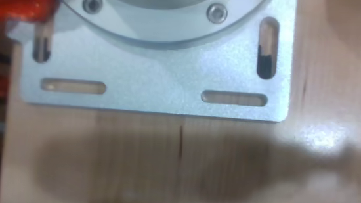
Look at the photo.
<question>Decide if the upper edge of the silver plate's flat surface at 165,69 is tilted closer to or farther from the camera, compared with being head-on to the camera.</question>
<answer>Farther.</answer>
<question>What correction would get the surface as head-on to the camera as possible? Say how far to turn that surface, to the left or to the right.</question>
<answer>Turn it 9 deg right.</answer>
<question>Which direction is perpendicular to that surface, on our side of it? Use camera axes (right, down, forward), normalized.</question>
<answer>[-0.13, -0.10, -0.99]</answer>
